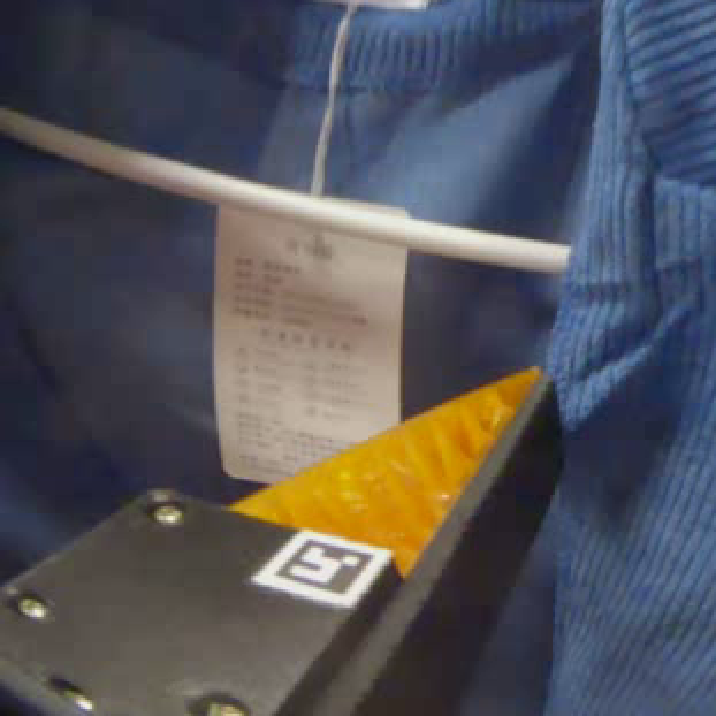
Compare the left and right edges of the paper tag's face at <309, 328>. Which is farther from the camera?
Left.
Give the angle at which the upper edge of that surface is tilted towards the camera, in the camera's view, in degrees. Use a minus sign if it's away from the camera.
26
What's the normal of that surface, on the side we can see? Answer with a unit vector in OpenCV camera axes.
[-0.19, 0.46, -0.87]
